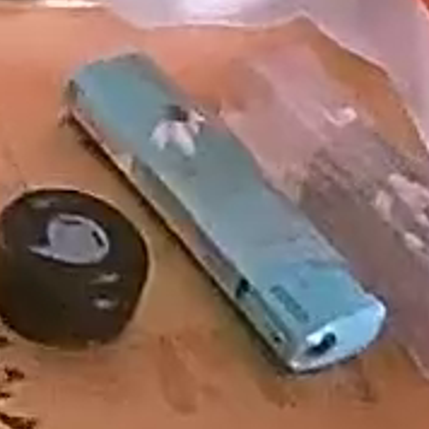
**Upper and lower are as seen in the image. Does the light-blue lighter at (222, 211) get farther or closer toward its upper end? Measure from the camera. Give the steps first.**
Ends: upper (87, 61); lower (354, 361)
Axis, lower to upper (right, down, forward): [-0.58, -0.65, 0.48]
Result: farther

